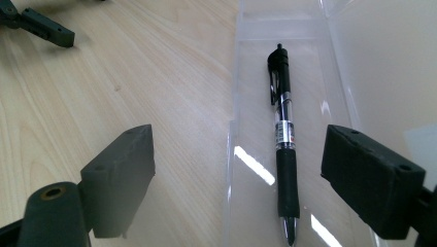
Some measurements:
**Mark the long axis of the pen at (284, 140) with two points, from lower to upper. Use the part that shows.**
(291, 245) and (277, 44)

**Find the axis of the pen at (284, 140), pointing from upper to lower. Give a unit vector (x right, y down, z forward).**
x=-0.09, y=0.86, z=-0.50

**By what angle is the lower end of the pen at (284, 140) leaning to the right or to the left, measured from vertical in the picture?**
Right by 4°

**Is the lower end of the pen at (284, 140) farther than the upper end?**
No

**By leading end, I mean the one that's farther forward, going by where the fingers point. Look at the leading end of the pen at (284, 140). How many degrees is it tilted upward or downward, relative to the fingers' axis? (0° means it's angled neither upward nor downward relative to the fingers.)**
Up by 42°

